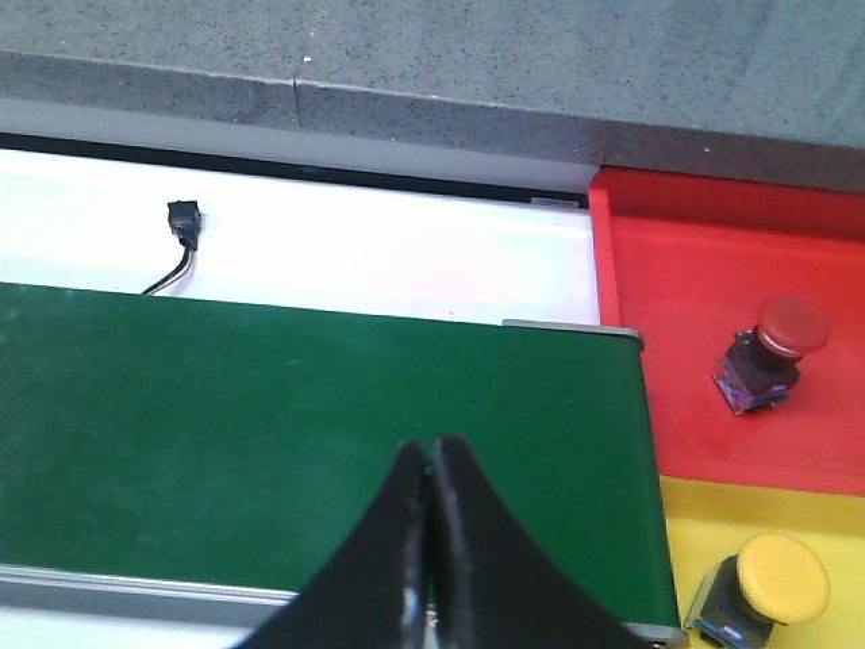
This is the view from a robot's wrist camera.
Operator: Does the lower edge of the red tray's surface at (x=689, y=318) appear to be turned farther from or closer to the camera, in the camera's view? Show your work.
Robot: Normal (right, down, forward): (0.05, -0.59, -0.81)
Result: Closer.
